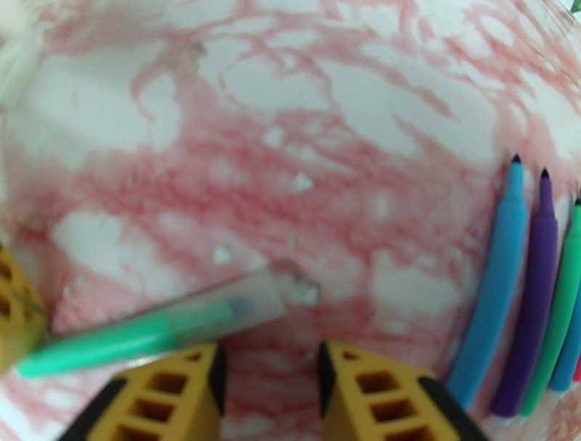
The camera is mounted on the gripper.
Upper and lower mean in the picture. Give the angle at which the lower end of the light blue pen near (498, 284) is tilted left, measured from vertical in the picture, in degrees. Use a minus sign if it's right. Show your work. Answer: Ends: lower (452, 406); upper (516, 155)
Result: 14
